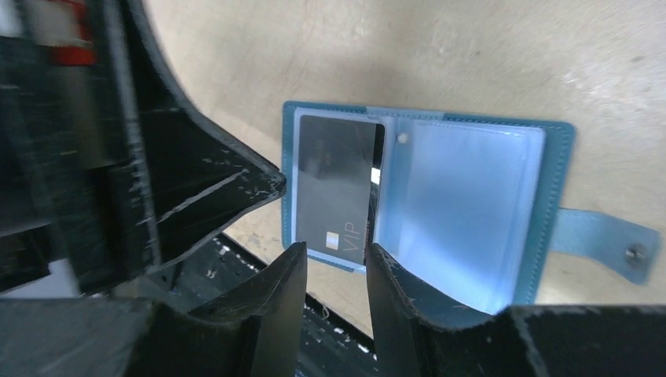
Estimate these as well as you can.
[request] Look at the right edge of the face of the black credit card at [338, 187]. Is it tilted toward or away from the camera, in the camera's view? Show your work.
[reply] Normal (right, down, forward): [-0.47, 0.22, -0.86]
Result: Toward
